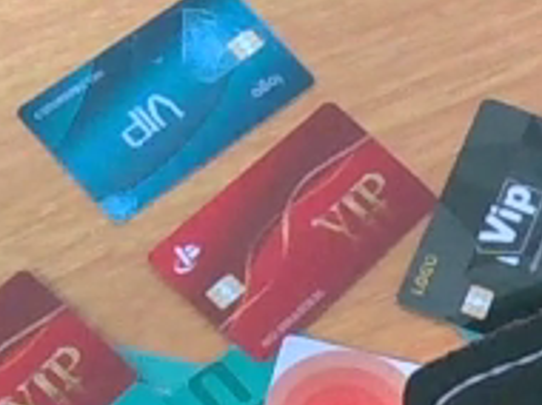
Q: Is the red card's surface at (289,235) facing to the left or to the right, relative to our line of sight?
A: left
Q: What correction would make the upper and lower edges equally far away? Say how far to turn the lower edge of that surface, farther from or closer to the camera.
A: turn it farther from the camera by 25°
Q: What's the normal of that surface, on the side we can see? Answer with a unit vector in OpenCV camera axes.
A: [-0.15, -0.44, -0.89]
